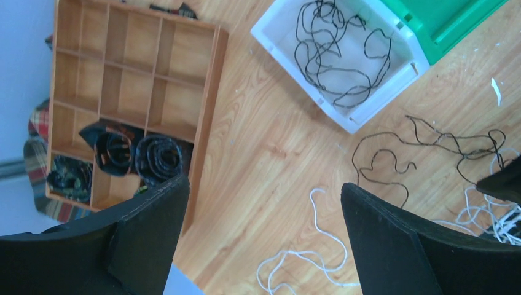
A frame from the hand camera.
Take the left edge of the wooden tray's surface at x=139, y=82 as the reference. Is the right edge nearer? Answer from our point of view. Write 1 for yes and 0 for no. 1
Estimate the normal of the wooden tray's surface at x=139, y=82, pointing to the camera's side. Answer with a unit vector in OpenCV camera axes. x=-0.14, y=0.19, z=-0.97
